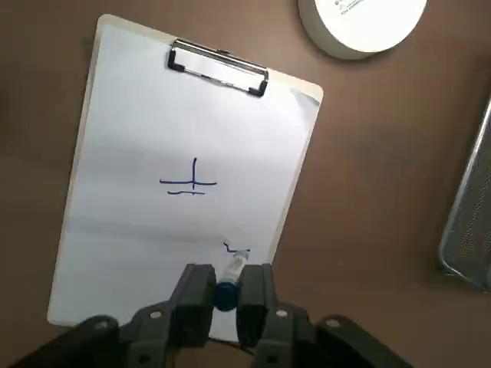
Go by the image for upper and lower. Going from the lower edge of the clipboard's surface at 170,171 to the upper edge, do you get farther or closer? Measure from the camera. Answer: Closer.
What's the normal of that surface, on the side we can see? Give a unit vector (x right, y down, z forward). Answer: [0.19, 0.22, -0.96]
